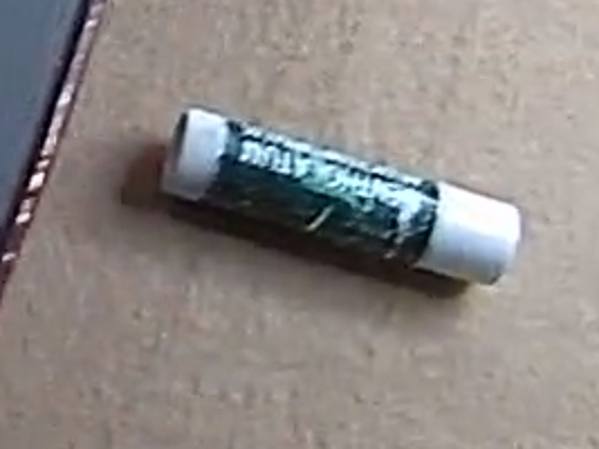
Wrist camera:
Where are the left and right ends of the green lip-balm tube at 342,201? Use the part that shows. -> 167,147 and 515,254
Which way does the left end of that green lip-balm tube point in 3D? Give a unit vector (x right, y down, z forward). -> x=-0.92, y=-0.29, z=-0.27
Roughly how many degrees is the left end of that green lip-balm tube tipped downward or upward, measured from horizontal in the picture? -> upward by 17 deg
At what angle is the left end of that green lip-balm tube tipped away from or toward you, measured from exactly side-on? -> toward me by 17 deg
